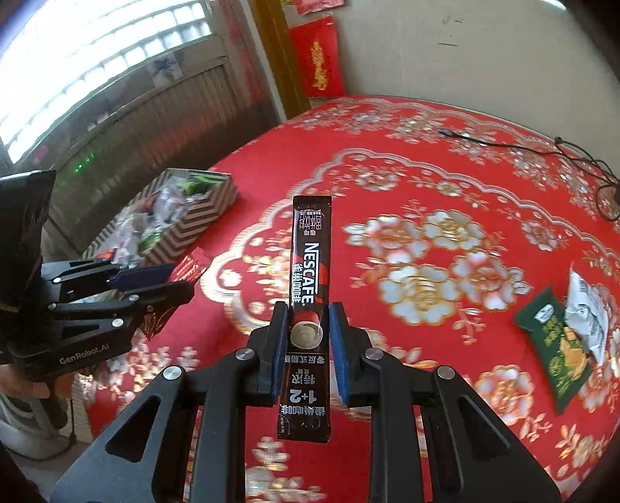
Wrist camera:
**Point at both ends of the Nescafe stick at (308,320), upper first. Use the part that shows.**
(313,195) and (303,442)

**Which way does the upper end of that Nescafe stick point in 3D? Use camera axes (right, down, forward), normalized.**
x=0.04, y=-0.86, z=0.50

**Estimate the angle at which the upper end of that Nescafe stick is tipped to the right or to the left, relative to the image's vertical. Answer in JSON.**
{"direction": "right", "degrees": 2}

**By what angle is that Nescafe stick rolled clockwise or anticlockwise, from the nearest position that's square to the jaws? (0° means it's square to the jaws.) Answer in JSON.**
{"direction": "clockwise", "degrees": 3}

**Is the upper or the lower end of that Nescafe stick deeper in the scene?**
upper

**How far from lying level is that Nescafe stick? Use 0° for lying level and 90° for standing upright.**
10 deg

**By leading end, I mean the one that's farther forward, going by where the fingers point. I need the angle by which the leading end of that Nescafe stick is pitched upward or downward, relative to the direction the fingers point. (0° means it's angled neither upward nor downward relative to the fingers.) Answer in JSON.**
{"direction": "up", "degrees": 46}

